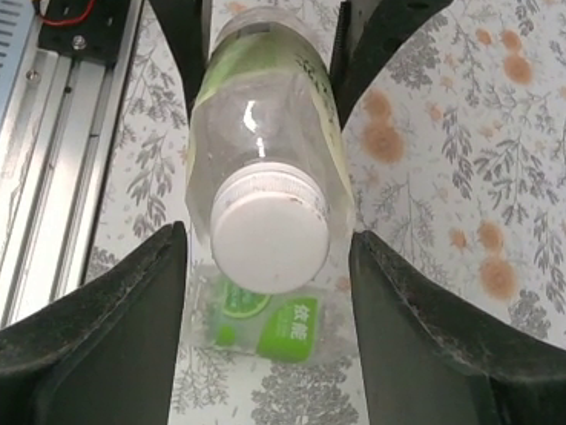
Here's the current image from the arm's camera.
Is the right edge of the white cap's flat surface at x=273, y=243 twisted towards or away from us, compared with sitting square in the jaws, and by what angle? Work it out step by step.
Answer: Normal (right, down, forward): x=0.03, y=0.32, z=-0.95
Line between the fingertips: x=1.00, y=0.00, z=0.01
Result: Away by 1°
